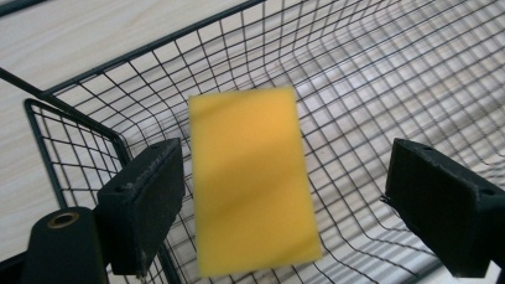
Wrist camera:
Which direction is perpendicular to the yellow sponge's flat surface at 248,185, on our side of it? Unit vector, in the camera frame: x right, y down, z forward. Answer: [-0.03, -0.24, -0.97]
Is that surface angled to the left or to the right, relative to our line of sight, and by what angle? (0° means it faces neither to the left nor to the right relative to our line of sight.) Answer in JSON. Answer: {"direction": "left", "degrees": 3}
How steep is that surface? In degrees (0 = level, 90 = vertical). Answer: 1°
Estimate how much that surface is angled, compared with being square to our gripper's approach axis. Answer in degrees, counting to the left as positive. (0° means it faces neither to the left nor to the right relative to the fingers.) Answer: 0
